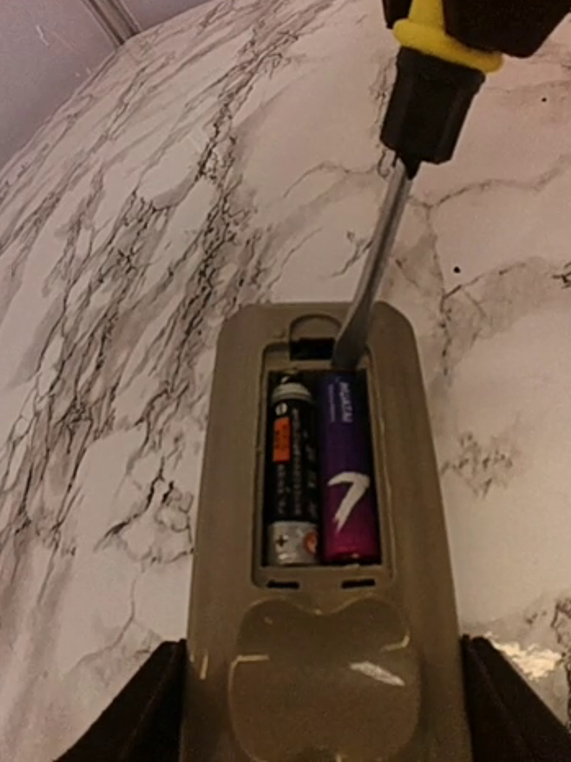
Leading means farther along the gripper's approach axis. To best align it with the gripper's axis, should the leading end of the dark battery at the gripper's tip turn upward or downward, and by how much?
turn it downward by 27 degrees

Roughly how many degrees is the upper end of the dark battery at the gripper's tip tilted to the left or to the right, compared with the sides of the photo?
to the right by 1 degree

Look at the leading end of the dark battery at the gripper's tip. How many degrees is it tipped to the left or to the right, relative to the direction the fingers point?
0 degrees

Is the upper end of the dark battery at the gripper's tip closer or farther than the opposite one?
farther

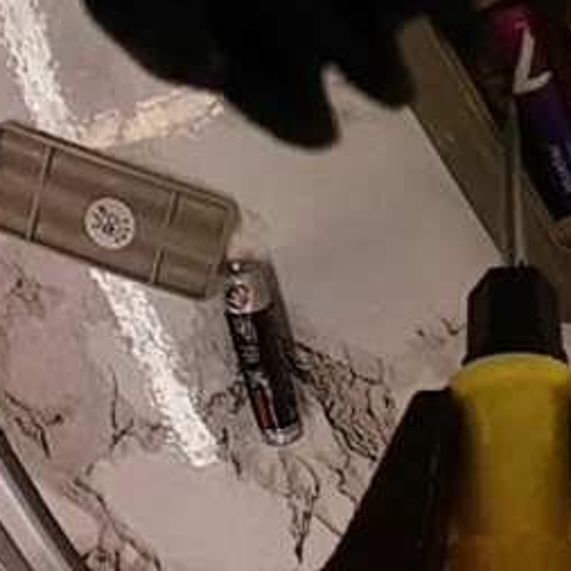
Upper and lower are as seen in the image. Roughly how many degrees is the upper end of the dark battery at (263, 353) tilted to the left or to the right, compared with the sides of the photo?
to the left by 13 degrees

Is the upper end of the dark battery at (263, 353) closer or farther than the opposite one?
closer

